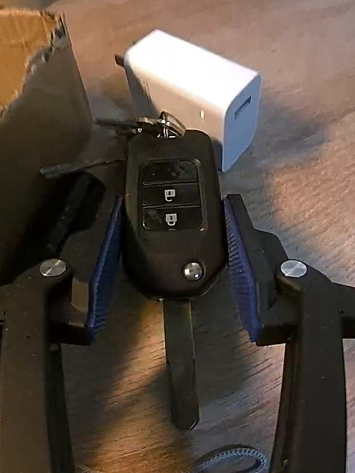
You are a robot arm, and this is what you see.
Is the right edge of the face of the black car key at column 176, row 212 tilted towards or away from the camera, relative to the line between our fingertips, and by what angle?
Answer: 4° towards
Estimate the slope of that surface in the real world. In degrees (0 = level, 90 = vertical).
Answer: 6°
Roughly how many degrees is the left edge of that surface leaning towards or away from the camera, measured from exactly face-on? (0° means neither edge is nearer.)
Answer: 4° away
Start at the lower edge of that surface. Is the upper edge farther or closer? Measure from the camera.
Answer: Farther
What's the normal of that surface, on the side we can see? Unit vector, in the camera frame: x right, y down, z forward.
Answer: x=-0.06, y=-0.27, z=-0.96
